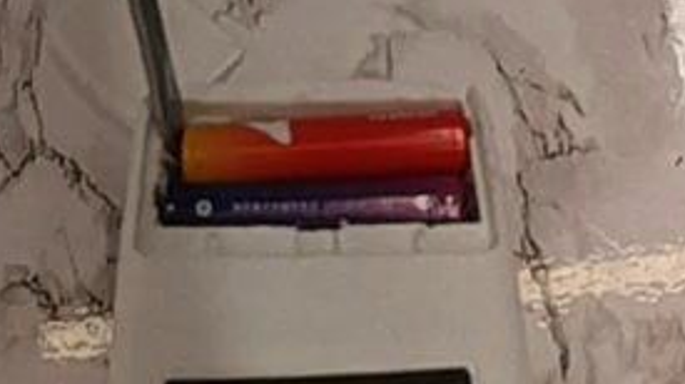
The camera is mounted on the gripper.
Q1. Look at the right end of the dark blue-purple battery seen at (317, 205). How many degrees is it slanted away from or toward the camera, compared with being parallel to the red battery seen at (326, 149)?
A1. away by 2°

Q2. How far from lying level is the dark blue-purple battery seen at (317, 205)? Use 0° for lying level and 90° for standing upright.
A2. 15°

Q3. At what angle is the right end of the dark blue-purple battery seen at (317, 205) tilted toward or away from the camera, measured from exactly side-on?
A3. away by 4°

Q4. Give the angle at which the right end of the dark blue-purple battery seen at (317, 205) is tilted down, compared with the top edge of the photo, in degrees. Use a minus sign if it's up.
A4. -2

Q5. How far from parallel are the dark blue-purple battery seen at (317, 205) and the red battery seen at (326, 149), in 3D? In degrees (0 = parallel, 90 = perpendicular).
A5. 2°

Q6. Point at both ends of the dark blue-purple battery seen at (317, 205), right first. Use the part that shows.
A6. (474, 198) and (160, 209)

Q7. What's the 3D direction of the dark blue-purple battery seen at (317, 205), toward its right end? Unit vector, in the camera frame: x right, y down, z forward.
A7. [0.99, -0.04, 0.09]

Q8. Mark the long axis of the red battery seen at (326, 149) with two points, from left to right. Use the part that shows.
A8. (182, 155) and (470, 142)

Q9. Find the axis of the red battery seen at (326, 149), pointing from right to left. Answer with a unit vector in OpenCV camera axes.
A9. [-1.00, 0.05, -0.06]

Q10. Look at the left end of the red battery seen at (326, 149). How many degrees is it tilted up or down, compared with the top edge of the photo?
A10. down by 3°

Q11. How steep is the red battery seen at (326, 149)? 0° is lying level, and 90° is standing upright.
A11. 13°

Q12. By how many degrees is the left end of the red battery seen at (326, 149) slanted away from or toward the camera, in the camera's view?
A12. toward by 2°

